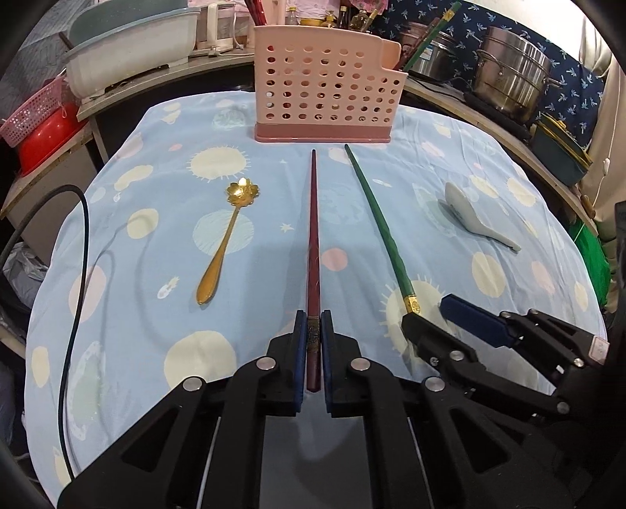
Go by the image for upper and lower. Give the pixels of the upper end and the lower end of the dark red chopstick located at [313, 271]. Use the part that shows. [313, 149] and [313, 391]
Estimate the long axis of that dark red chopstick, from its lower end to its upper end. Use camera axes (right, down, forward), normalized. (0.00, -0.73, 0.68)
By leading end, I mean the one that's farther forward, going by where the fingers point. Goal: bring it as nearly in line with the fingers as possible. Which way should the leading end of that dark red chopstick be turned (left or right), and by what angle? 0 degrees
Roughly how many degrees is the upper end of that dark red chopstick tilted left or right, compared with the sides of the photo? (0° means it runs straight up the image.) 0 degrees
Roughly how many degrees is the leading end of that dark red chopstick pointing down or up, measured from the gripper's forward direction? Up by 32 degrees
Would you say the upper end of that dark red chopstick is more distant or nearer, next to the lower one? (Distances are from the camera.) More distant
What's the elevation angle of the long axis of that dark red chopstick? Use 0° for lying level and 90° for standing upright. 7 degrees
